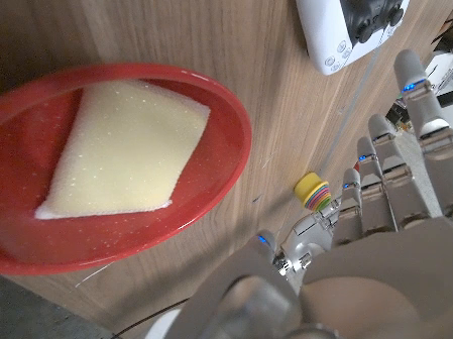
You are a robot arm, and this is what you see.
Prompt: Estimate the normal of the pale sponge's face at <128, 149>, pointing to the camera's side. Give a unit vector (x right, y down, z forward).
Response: [0.46, 0.57, -0.68]

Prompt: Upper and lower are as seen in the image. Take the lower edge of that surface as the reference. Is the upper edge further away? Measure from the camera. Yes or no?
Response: No

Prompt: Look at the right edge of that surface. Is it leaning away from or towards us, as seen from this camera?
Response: Away

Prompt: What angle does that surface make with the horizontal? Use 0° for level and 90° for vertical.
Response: 11 degrees

